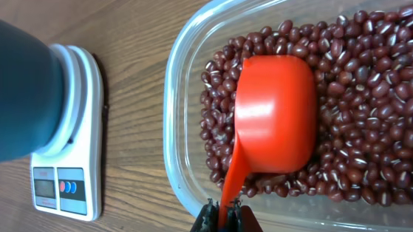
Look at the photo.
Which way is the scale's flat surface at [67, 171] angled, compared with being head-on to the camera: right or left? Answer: left
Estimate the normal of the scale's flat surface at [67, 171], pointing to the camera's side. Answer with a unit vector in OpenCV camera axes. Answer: x=-0.60, y=-0.03, z=-0.80
